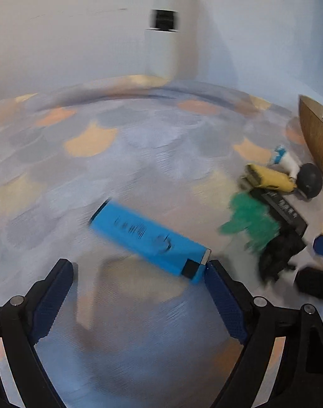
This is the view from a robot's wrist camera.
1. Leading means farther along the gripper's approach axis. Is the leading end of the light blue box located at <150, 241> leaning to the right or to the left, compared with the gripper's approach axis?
left
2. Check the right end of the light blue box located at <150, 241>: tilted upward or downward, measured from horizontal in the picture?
down
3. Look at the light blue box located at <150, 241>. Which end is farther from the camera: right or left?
left
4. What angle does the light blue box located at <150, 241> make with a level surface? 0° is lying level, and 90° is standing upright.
0°
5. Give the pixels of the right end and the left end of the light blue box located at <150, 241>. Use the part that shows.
<207, 268> and <94, 212>
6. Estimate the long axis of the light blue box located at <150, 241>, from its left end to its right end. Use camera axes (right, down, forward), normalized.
(0.90, 0.40, -0.17)
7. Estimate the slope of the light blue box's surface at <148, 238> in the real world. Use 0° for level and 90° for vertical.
1°
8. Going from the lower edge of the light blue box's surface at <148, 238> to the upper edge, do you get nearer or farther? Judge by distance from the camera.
farther
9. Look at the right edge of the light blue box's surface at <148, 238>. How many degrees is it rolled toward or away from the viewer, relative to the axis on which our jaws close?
toward by 1°
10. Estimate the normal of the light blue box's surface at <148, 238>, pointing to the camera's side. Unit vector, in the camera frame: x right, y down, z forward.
(0.10, -0.58, -0.81)
